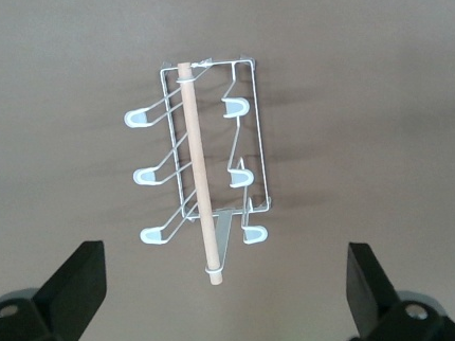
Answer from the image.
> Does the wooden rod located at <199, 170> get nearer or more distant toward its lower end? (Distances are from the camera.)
more distant
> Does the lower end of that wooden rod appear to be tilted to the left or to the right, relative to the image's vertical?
right
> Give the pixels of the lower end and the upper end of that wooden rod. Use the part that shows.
<216, 284> and <183, 62>
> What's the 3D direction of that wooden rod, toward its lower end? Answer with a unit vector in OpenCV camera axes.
x=0.13, y=0.94, z=0.32
